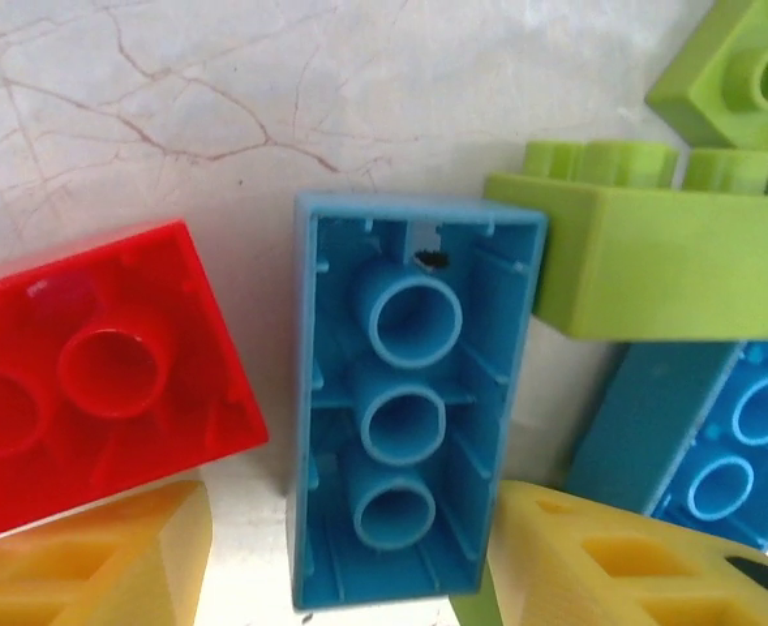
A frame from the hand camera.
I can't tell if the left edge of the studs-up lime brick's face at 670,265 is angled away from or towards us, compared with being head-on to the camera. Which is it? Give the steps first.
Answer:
Normal (right, down, forward): x=0.21, y=0.32, z=-0.92
Result: towards
